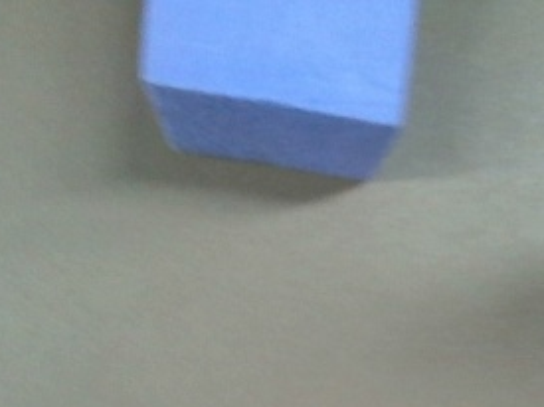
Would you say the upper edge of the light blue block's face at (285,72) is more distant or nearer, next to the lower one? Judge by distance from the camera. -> More distant.
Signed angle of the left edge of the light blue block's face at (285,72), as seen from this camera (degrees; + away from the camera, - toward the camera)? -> -1
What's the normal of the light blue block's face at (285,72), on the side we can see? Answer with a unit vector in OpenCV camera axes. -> x=0.00, y=-0.10, z=-0.99
